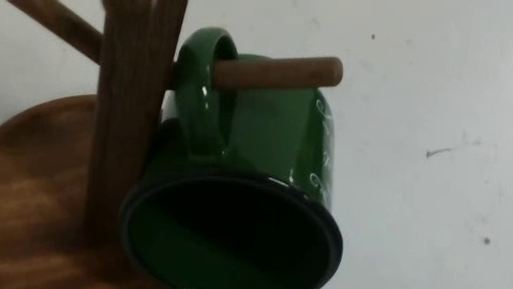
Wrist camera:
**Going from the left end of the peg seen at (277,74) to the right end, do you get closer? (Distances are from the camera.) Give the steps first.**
Ends: right (342,73); left (212,76)
Axis, left to right (right, down, forward): [0.93, 0.02, -0.37]
Result: Yes.

